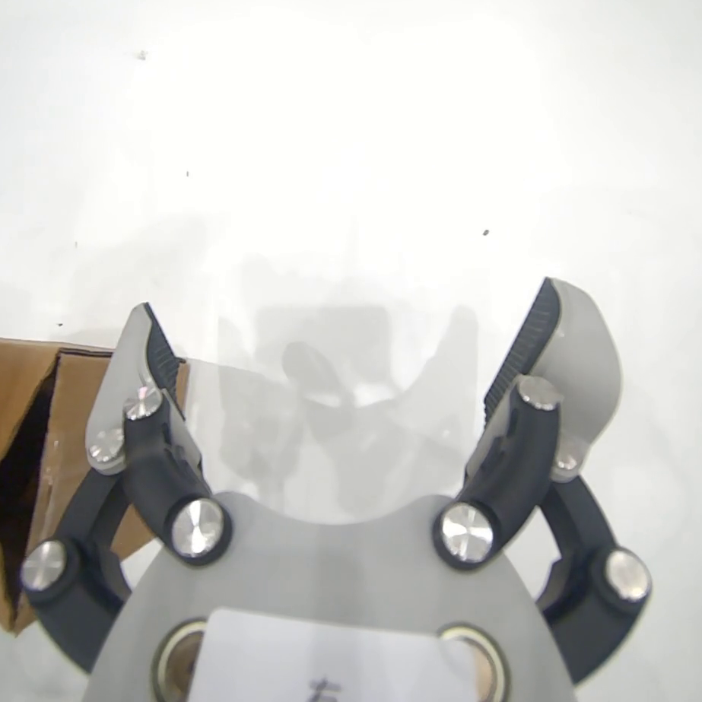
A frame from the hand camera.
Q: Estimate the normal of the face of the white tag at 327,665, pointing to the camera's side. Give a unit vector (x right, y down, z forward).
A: (0.03, -0.71, -0.71)
